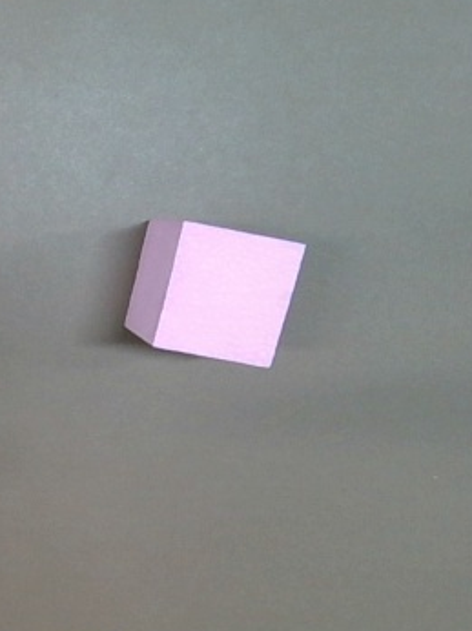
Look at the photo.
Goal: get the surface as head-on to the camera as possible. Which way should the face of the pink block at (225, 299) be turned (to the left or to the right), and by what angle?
turn it 20 degrees left
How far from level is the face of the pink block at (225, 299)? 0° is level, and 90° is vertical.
1 degree
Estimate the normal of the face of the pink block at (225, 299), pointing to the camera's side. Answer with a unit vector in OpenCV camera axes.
[0.36, 0.13, -0.92]
